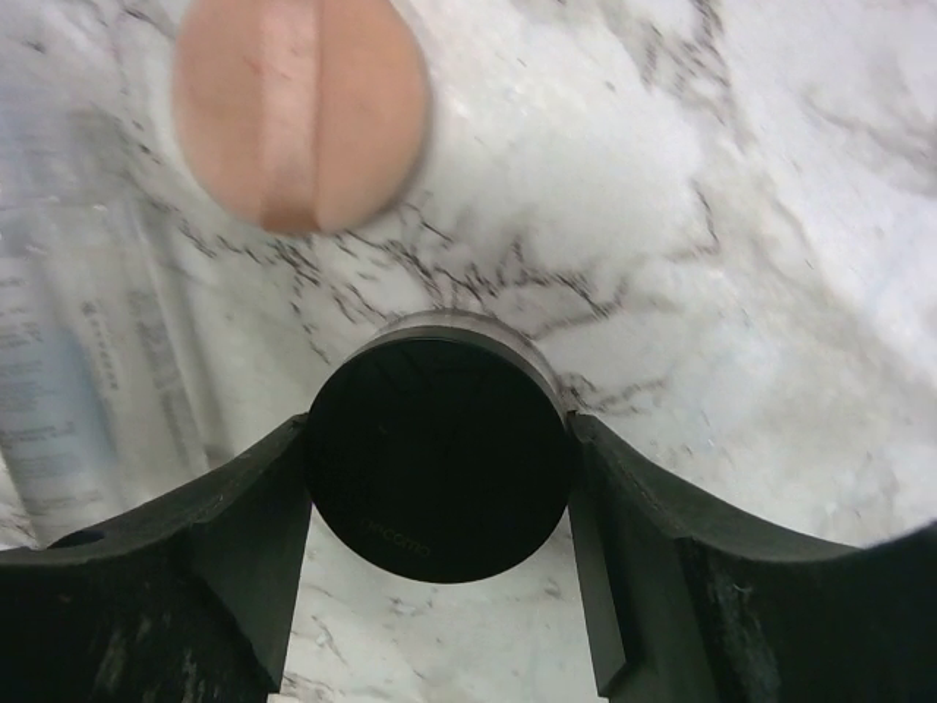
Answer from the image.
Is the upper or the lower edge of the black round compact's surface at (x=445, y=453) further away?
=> lower
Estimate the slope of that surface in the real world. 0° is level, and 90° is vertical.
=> 2°
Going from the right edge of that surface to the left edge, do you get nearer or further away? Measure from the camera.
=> further away
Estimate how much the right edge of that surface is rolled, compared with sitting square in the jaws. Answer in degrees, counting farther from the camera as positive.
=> -5
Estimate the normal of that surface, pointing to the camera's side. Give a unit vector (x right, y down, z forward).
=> (-0.10, 0.24, -0.97)
